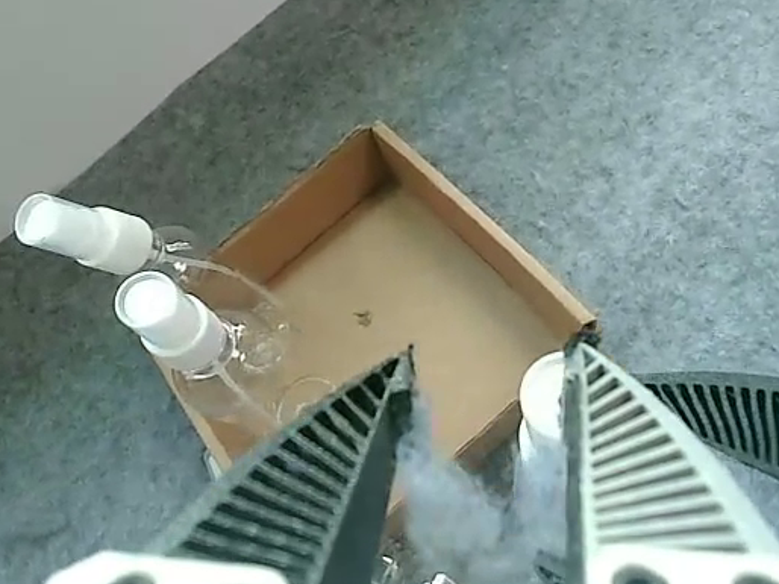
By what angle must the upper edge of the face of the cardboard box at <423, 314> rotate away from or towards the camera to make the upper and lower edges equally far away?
turn it towards the camera by 21 degrees
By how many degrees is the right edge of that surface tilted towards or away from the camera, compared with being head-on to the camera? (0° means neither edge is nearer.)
towards by 17 degrees
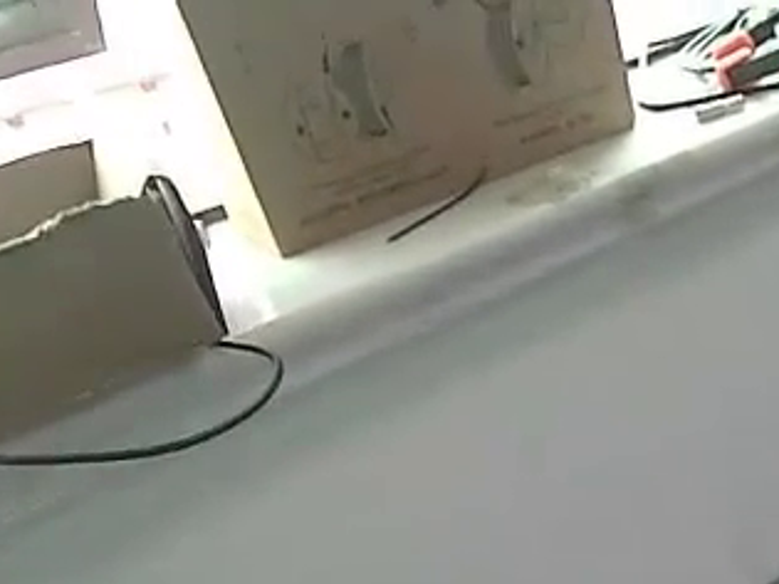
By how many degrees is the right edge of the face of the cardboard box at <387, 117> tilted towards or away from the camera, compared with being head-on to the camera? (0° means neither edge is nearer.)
away by 25 degrees
